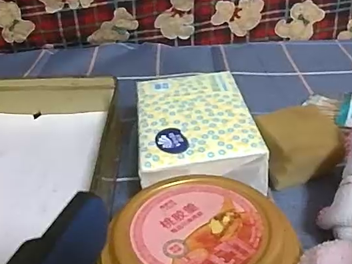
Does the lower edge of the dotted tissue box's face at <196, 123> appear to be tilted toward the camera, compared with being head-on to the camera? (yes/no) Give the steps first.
Normal (right, down, forward): x=-0.09, y=-0.80, z=-0.59
Result: Yes
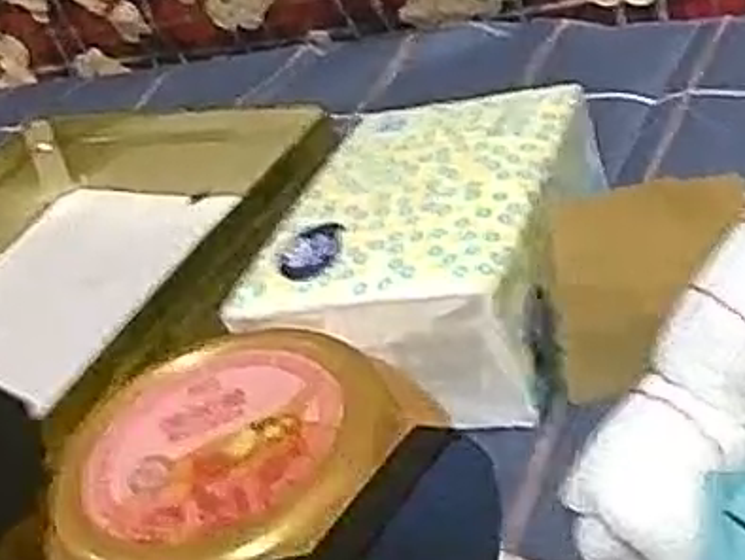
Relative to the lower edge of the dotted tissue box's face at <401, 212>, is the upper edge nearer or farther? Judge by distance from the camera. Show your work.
Normal (right, down, forward): x=-0.33, y=-0.81, z=-0.49
Result: Farther
